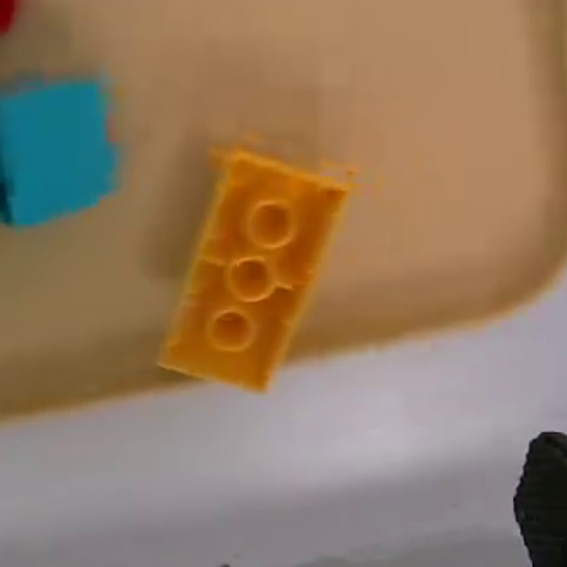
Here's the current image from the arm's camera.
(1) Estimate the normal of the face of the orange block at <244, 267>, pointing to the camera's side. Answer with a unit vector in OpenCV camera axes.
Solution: [0.02, 0.42, -0.91]
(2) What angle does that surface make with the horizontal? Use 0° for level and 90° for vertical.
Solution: 4 degrees
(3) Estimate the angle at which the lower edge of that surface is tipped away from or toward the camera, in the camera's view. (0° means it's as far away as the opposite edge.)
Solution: Away by 24 degrees
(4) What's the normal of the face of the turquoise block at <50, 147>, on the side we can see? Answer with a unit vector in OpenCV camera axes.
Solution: [0.69, 0.28, -0.67]
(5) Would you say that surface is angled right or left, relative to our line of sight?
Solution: Right
